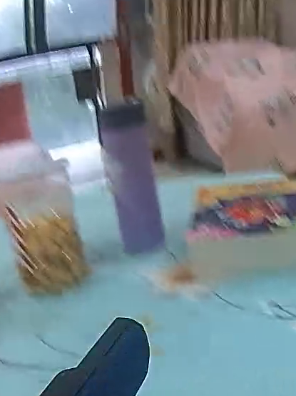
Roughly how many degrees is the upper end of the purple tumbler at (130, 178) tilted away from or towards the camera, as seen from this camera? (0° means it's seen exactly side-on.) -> 17° towards
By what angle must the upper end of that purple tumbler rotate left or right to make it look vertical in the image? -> Turn it 10° right
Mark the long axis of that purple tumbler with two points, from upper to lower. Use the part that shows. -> (120, 104) and (145, 252)
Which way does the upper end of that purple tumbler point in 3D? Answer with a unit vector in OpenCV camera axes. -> x=-0.17, y=-0.93, z=-0.33
